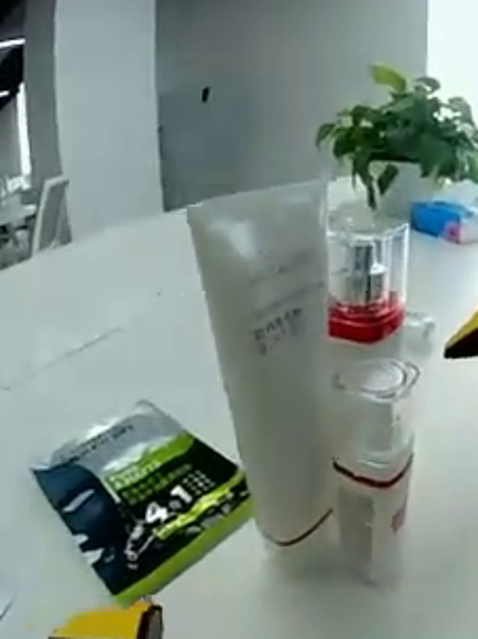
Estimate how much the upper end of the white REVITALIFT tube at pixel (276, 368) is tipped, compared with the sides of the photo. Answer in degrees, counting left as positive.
6

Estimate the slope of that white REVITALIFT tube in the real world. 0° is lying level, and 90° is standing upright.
87 degrees

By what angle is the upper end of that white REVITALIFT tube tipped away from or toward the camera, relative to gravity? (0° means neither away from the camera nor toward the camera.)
Away by 3 degrees

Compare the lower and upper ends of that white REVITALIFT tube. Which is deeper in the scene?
Lower

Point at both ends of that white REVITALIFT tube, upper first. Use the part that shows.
(260, 186) and (299, 550)

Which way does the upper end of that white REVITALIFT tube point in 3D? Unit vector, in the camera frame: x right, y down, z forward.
x=-0.12, y=-0.92, z=-0.37

